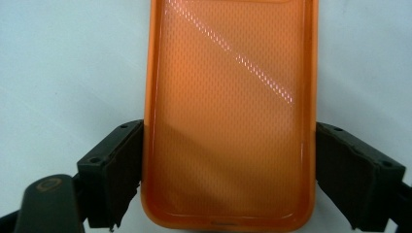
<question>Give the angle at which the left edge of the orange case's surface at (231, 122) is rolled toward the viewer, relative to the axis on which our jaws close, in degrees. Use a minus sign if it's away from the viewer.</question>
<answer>-2</answer>
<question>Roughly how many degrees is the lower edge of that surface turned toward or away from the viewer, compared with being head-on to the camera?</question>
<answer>0 degrees</answer>
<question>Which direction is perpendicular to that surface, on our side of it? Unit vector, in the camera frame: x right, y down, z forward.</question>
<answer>x=-0.03, y=-0.03, z=-1.00</answer>
